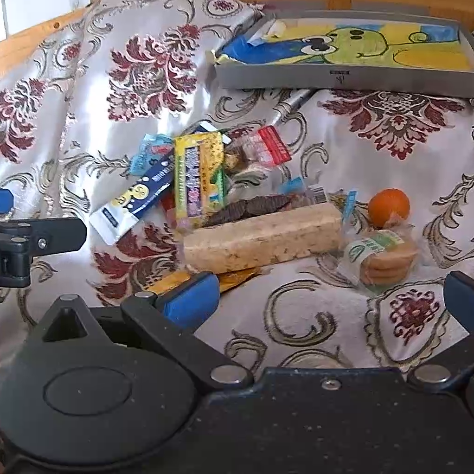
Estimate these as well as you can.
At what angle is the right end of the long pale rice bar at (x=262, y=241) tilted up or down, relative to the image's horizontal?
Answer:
11 deg up
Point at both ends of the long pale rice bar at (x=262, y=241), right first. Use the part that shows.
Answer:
(x=342, y=225) and (x=182, y=256)
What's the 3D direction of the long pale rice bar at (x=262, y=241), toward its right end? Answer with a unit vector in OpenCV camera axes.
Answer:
x=0.98, y=-0.19, z=-0.02
